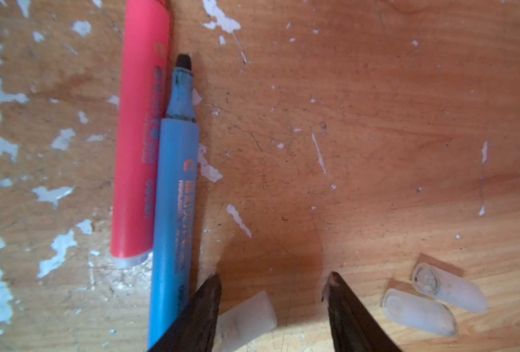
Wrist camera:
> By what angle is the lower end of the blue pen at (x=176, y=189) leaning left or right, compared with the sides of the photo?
3° left
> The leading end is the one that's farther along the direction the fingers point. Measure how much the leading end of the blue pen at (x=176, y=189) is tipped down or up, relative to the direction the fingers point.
66° up
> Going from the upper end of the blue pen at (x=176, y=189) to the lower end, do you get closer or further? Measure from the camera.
Further
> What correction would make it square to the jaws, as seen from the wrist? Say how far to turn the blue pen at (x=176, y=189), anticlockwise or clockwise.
Turn it 5° anticlockwise
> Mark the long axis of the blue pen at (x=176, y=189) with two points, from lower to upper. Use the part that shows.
(x=167, y=343) and (x=183, y=54)
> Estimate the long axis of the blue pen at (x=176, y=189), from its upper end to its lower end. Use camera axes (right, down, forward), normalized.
x=-0.08, y=0.99, z=0.08
